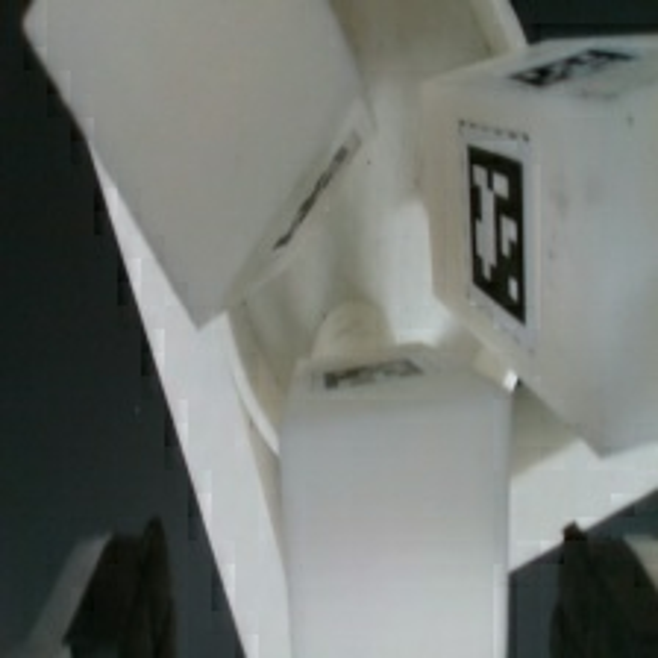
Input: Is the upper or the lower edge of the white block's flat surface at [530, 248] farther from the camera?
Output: Lower
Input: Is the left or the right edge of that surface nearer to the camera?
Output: Right
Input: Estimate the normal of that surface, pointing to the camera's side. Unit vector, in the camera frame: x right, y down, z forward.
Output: x=-0.95, y=0.28, z=-0.14
